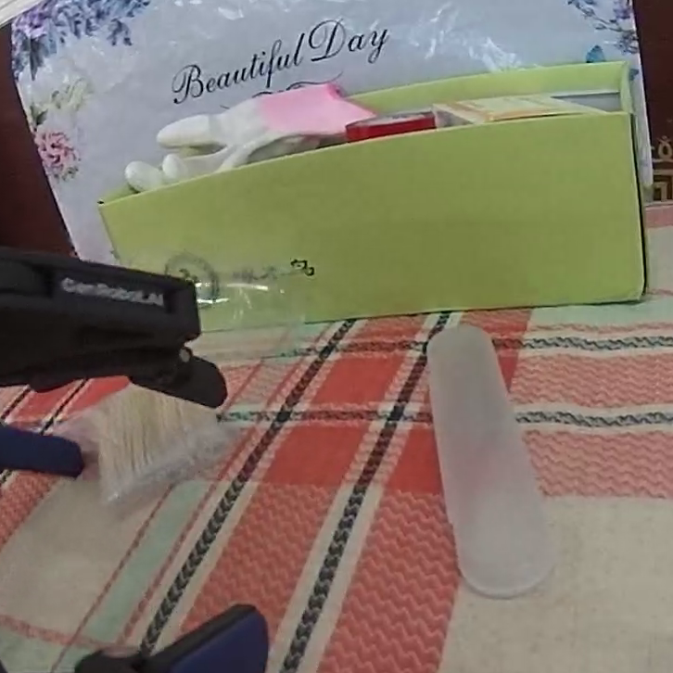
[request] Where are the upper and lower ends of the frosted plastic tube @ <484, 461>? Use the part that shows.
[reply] <450, 327> and <519, 594>
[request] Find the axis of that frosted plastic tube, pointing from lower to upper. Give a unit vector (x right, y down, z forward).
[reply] (0.01, -0.50, 0.86)
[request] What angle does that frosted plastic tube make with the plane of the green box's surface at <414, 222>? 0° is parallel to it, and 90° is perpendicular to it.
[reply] 70 degrees
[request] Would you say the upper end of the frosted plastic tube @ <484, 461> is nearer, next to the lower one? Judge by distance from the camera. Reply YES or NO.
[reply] NO
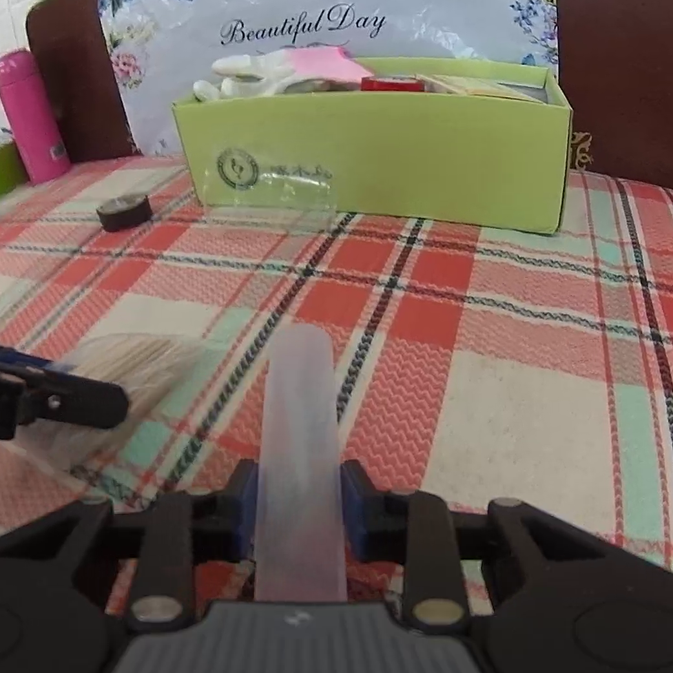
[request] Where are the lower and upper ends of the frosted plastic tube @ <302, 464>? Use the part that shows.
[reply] <300, 602> and <304, 325>
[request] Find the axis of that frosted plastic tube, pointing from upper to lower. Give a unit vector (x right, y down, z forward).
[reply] (0.05, 0.55, -0.83)
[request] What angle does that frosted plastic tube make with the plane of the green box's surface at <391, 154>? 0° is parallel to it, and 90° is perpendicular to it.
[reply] 66 degrees
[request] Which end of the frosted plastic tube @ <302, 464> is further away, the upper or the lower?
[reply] the upper end
